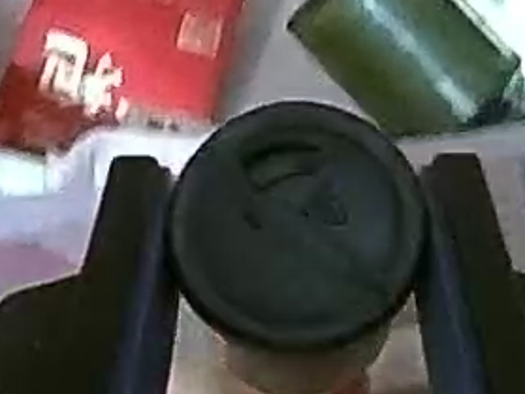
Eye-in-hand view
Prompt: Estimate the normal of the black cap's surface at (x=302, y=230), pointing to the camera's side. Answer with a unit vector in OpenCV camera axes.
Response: [0.03, -0.39, -0.92]

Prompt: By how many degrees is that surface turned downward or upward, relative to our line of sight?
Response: Upward by 21°.

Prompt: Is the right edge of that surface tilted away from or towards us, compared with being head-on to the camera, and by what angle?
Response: Away from us by 3°.

